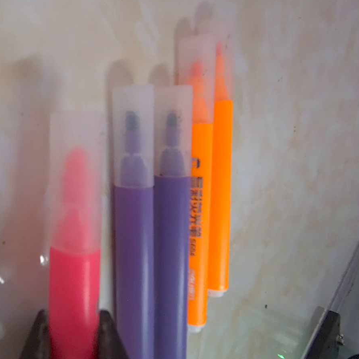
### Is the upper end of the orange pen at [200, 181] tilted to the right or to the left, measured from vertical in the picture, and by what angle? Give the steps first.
Ends: upper [202, 34]; lower [197, 332]
Result: to the right by 1°

